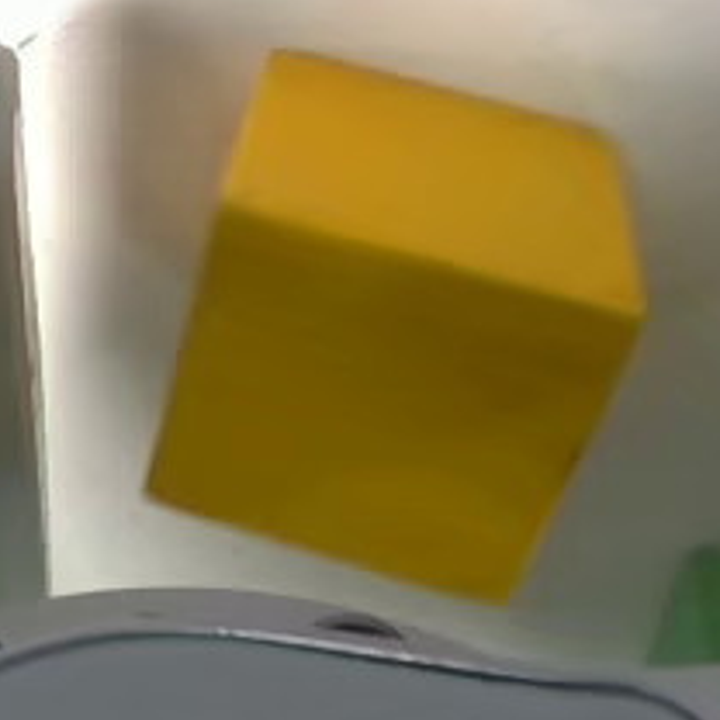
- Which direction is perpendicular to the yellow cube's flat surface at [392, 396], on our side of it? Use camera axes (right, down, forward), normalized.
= (0.03, 0.44, -0.90)
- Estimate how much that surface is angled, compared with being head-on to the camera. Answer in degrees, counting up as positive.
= -28
